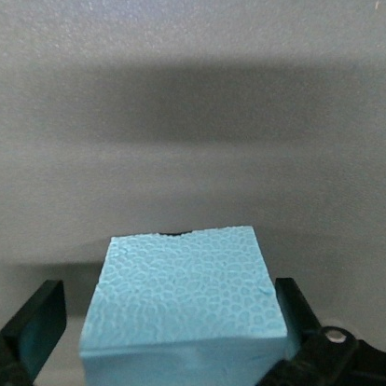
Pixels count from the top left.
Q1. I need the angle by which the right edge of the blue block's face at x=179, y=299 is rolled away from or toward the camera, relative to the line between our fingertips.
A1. 2 degrees toward the camera

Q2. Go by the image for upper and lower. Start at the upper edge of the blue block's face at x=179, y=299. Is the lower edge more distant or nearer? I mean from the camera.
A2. Nearer

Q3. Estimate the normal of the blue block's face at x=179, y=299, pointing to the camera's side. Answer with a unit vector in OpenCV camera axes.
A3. [-0.05, -0.88, -0.47]

